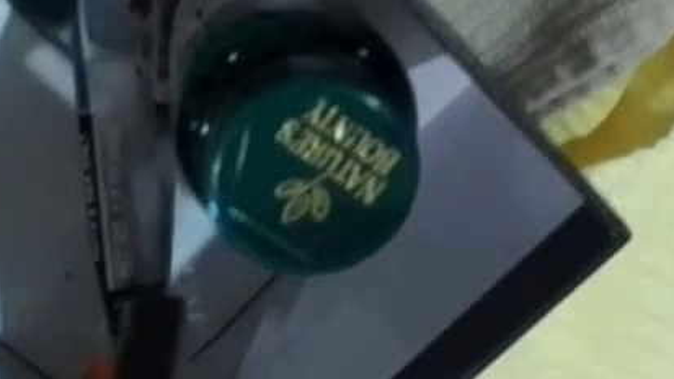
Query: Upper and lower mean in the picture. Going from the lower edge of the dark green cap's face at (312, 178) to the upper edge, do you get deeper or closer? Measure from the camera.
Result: closer
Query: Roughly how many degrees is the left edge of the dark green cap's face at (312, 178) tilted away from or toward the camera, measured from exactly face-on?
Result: toward by 6 deg
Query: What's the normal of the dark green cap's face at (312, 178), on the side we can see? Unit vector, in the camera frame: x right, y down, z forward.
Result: x=0.12, y=0.39, z=-0.91
